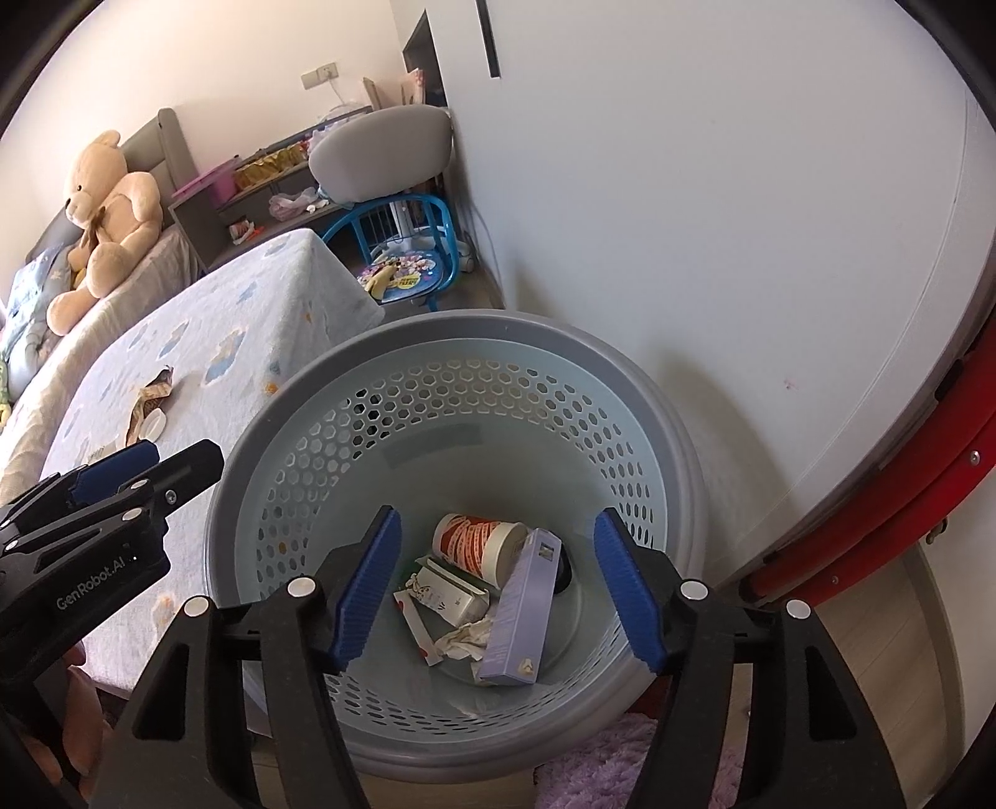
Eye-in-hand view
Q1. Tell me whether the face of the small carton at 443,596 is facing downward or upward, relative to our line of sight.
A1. Upward.

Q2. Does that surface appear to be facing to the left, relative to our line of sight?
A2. Yes.

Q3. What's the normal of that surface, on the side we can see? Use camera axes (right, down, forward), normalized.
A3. [-0.24, -0.61, -0.75]

